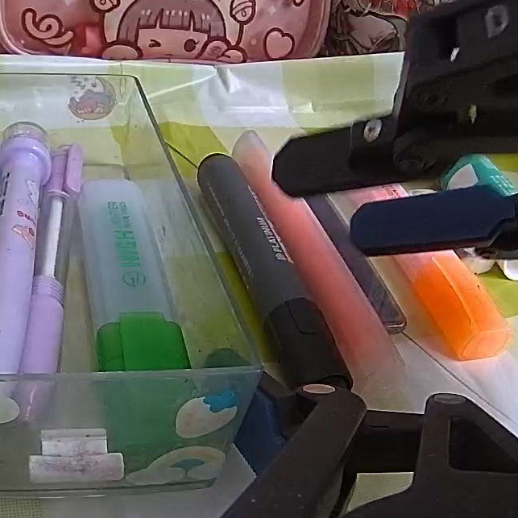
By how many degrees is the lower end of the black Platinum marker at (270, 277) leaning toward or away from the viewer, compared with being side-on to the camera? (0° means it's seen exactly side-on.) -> 48 degrees toward the viewer
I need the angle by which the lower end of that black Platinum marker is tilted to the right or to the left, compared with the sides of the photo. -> 25 degrees to the right
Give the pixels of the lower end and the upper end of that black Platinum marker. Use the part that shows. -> (325, 400) and (209, 155)
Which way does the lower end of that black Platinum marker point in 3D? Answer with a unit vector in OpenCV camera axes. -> (0.30, 0.61, -0.73)
